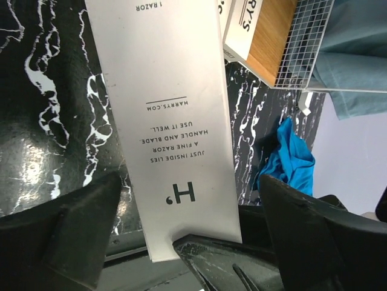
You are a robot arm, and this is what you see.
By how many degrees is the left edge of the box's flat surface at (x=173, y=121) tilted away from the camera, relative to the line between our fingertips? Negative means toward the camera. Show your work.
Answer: Normal (right, down, forward): [0.03, 0.33, -0.94]
Line between the fingertips: [1.00, 0.01, 0.00]
Result: -2
